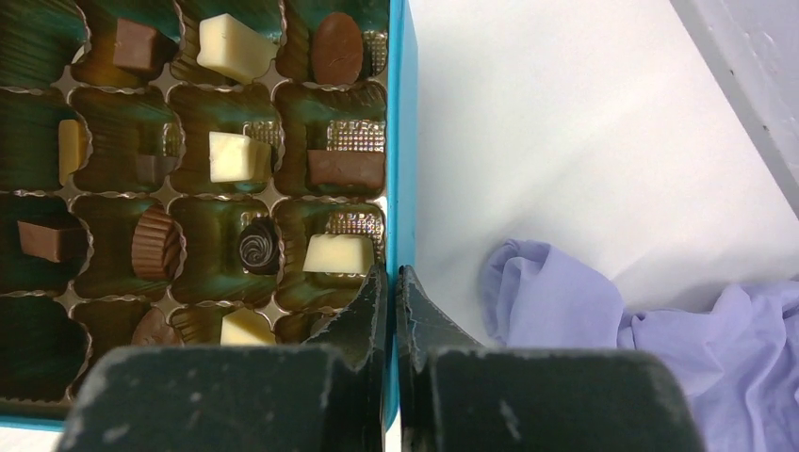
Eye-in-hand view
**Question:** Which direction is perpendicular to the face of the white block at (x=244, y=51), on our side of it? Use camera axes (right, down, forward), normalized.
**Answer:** (0.86, 0.07, -0.50)

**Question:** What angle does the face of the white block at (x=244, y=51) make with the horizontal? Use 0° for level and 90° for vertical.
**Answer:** 49 deg.

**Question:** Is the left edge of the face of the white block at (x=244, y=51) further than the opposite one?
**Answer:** No.

